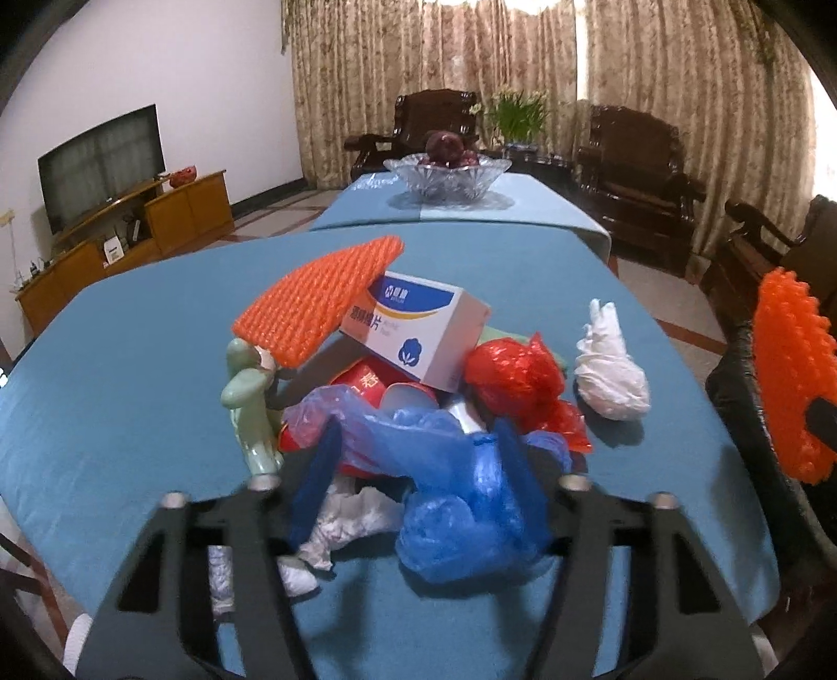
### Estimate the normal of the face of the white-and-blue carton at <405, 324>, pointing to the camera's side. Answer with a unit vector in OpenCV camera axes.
[-0.67, -0.29, -0.69]

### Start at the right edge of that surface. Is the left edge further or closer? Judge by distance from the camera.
further

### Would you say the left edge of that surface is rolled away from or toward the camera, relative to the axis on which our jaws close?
away from the camera

